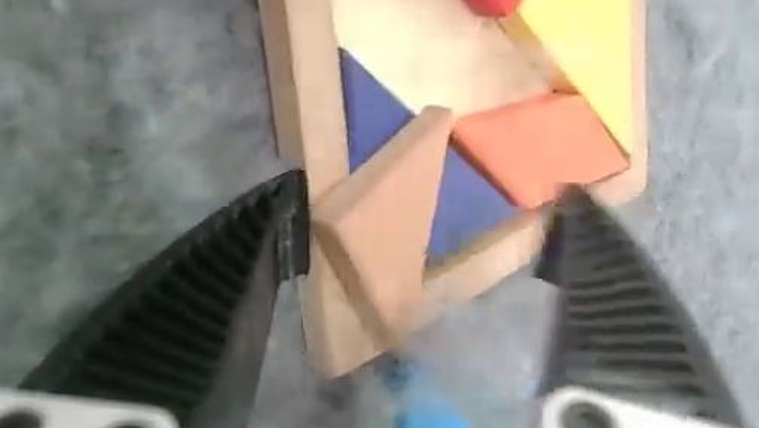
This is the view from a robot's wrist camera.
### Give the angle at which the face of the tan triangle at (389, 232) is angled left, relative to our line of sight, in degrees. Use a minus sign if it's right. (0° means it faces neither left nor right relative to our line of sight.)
-49

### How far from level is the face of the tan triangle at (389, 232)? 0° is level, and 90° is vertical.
5°

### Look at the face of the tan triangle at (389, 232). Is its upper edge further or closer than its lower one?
closer

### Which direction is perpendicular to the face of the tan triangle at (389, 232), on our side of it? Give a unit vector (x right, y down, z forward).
(0.72, 0.21, -0.66)

